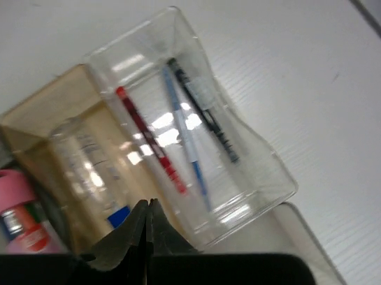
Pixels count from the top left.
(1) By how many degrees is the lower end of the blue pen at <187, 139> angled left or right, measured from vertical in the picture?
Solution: 18 degrees right
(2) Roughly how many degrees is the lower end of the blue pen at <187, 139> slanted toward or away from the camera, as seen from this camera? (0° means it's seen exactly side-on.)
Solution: 9 degrees toward the camera
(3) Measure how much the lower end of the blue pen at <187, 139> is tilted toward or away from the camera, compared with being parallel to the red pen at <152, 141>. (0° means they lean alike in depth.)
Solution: 0 degrees
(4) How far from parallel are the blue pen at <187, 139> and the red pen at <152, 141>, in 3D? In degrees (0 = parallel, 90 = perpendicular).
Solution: 15 degrees
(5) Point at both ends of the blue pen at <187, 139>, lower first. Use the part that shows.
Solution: <210, 211> and <162, 66>
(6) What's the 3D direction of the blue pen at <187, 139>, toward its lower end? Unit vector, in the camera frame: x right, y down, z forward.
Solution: [0.31, 0.94, -0.14]
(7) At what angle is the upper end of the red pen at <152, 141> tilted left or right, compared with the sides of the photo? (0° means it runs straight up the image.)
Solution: 33 degrees left
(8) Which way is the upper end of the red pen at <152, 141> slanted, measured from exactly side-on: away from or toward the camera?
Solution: away from the camera
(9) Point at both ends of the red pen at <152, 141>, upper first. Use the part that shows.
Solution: <117, 88> and <185, 193>
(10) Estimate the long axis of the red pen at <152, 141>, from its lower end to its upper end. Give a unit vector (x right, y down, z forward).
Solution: [-0.55, -0.83, 0.13]
